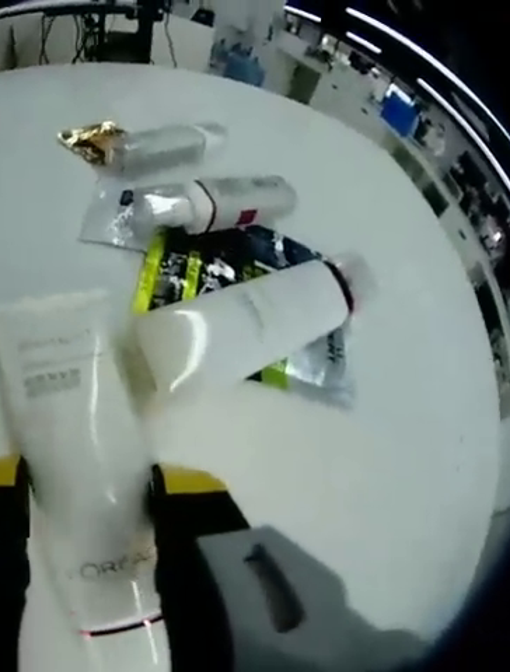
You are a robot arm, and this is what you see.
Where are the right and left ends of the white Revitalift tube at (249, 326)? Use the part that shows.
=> (348, 285) and (145, 363)
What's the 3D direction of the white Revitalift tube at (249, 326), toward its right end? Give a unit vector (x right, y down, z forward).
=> [0.77, -0.29, 0.56]
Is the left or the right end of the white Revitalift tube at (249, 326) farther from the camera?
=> Right
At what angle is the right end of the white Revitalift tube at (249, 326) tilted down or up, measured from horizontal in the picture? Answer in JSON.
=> {"direction": "up", "degrees": 21}
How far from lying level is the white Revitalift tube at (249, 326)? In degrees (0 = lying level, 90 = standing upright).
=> 3°
